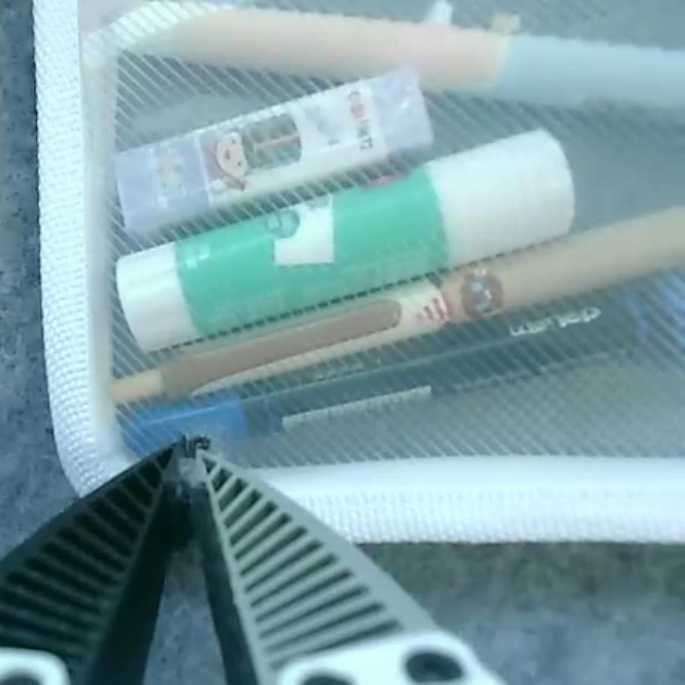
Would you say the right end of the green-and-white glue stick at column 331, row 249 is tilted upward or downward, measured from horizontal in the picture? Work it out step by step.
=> Ends: right column 571, row 177; left column 124, row 311
Result: Upward
